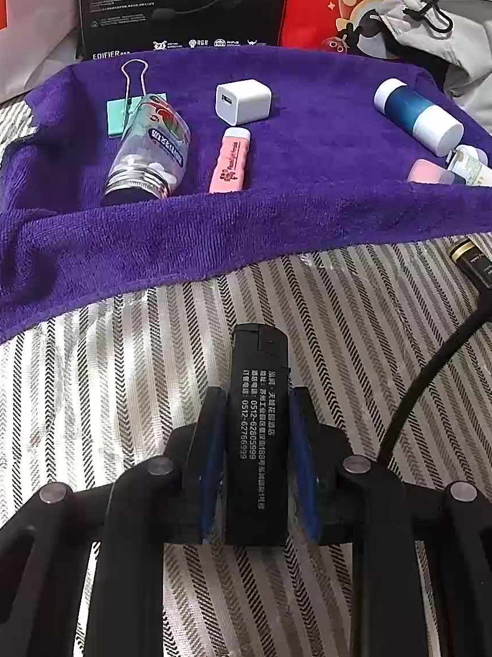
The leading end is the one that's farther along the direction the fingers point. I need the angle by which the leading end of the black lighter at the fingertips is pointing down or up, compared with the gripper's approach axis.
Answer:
45° up.
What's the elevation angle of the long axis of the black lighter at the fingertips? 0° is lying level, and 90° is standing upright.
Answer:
3°.
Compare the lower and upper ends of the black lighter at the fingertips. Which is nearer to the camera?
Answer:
Lower.
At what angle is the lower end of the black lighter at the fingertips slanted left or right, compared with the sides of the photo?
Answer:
1° left.
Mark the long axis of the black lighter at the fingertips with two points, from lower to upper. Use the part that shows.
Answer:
<255, 547> and <260, 323>
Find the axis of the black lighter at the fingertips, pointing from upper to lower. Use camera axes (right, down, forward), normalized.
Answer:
x=-0.04, y=0.90, z=-0.44
